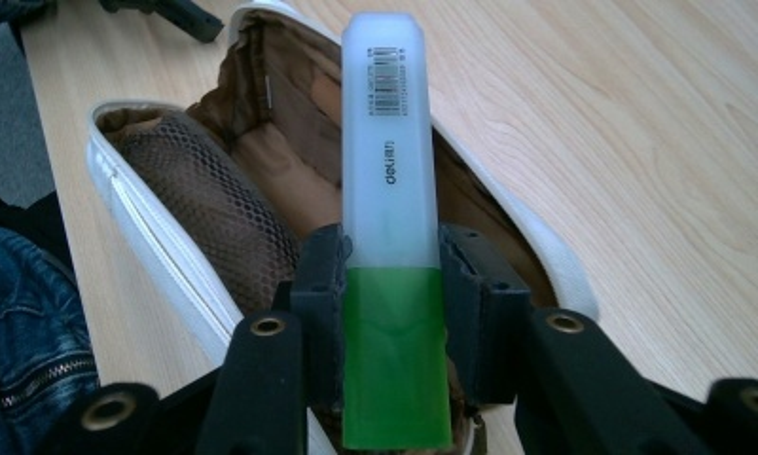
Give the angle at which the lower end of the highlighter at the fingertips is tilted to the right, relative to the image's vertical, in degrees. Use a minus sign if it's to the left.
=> 1
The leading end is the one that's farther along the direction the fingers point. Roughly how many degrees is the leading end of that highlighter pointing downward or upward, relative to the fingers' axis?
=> 55 degrees upward
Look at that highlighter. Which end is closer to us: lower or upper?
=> the lower end
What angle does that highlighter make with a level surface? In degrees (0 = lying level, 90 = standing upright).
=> 4 degrees
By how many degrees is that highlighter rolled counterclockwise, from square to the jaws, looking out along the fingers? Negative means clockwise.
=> 0
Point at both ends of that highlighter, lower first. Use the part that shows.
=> (396, 449) and (386, 12)
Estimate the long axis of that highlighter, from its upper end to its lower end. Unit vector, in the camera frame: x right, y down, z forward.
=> [0.01, 0.96, -0.29]
